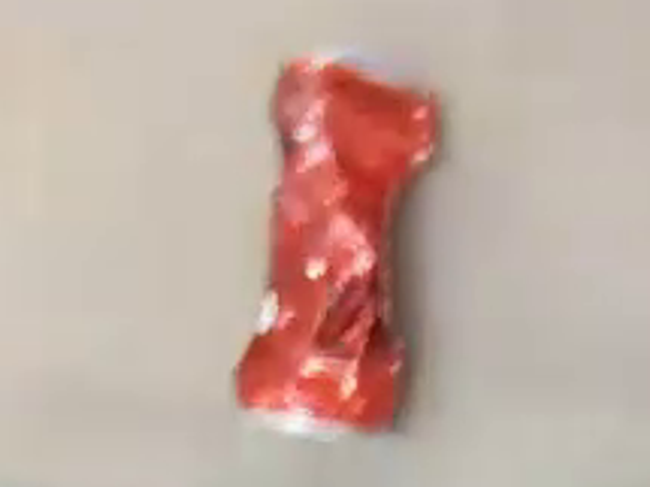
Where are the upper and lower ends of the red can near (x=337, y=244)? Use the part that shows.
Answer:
(x=358, y=60) and (x=317, y=428)
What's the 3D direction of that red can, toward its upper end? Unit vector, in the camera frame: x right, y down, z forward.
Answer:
x=0.11, y=-0.96, z=0.27
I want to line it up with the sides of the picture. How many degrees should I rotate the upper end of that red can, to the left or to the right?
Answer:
turn it to the left by 6°
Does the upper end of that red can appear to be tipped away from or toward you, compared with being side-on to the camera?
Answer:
away from me
